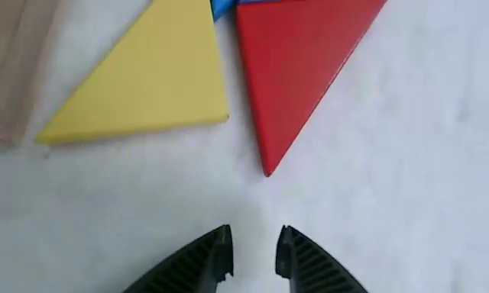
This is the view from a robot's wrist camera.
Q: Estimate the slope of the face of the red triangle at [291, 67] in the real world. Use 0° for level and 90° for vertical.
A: 1°
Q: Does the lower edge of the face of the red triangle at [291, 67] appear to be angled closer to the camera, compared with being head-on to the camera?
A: yes
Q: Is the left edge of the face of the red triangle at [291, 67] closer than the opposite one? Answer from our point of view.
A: yes
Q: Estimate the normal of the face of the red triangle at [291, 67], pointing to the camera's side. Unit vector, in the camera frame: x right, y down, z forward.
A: (0.20, -0.15, -0.97)
